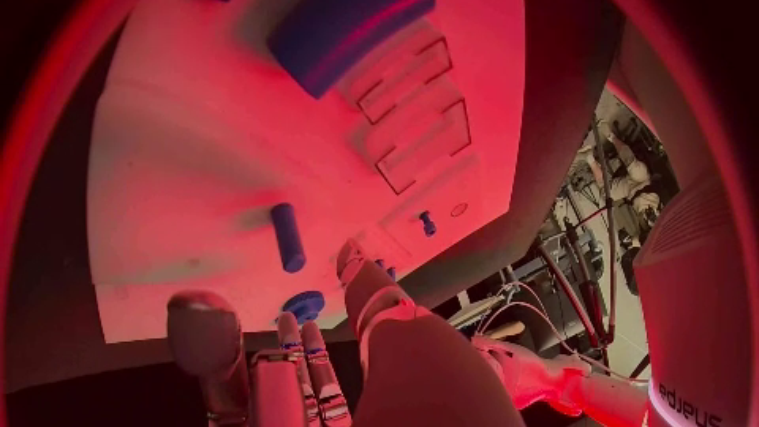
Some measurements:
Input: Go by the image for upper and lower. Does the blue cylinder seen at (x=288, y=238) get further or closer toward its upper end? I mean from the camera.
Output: Further.
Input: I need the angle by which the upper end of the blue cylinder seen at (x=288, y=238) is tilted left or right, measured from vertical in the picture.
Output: Left by 14°.
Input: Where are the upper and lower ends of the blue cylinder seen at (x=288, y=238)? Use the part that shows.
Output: (x=280, y=204) and (x=296, y=271)
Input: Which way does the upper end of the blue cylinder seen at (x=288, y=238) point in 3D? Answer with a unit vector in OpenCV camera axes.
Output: x=-0.39, y=-0.75, z=0.54
